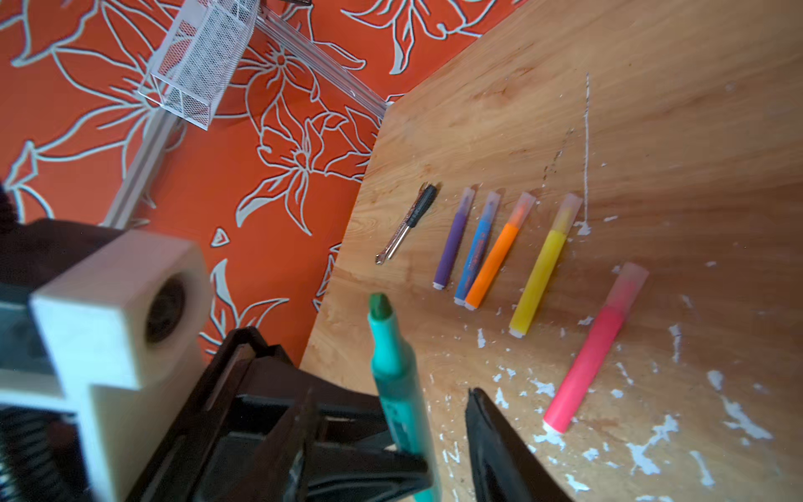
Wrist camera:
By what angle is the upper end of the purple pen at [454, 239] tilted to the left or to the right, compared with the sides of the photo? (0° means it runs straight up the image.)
right by 18 deg
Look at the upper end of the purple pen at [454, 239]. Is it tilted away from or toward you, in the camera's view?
away
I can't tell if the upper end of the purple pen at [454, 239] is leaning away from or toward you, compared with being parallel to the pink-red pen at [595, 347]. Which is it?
away
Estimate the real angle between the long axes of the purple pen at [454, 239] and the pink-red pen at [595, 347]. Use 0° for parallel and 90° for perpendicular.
12 deg
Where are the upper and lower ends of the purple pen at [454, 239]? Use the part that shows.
[470, 188] and [438, 289]
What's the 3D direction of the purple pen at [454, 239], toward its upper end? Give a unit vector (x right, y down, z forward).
x=0.35, y=-0.93, z=0.13
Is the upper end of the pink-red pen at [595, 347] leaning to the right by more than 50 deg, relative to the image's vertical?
no
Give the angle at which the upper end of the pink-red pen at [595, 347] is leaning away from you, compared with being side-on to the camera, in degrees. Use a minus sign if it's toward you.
0
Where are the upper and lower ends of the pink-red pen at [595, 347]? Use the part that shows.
[638, 265] and [553, 428]
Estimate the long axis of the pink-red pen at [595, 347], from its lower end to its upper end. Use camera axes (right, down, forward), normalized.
x=0.47, y=-0.88, z=-0.04
